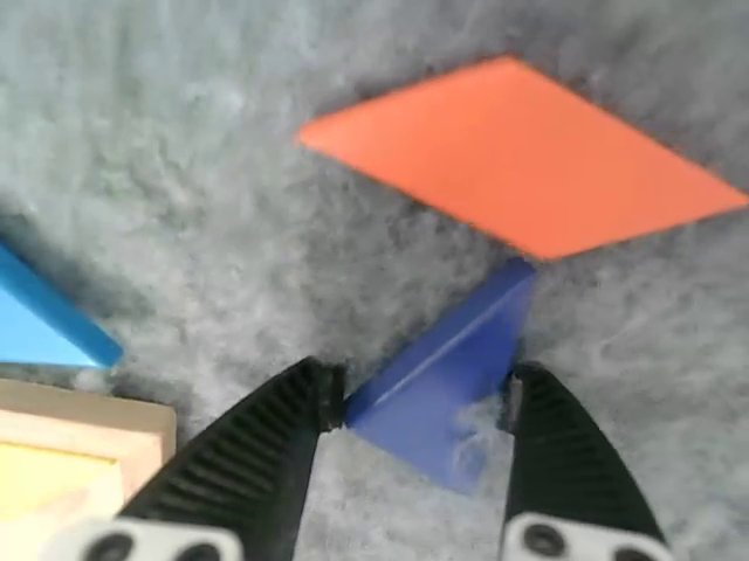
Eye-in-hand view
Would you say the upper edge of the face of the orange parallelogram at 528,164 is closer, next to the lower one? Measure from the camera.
Yep

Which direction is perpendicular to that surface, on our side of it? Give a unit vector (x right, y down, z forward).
x=-0.05, y=0.56, z=-0.83

